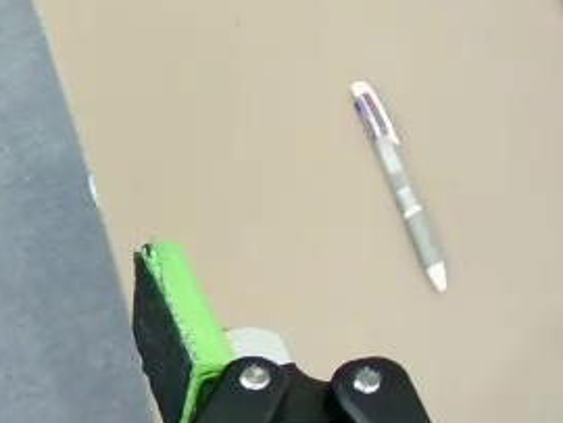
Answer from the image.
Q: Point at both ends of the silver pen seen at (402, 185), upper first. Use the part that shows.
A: (356, 81) and (441, 291)
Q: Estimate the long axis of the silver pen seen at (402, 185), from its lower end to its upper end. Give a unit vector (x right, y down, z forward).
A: x=-0.35, y=-0.91, z=0.23
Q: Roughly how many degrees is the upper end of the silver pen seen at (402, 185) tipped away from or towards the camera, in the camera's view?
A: 11 degrees away
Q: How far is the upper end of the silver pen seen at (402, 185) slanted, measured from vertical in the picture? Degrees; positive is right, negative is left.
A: -22
